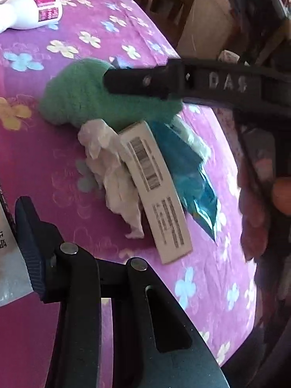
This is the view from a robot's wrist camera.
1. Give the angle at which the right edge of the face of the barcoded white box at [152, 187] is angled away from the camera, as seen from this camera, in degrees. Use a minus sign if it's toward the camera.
13
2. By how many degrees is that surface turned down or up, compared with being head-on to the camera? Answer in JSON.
{"direction": "down", "degrees": 1}
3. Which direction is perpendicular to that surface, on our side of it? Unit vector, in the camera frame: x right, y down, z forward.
(0.20, 0.05, -0.98)
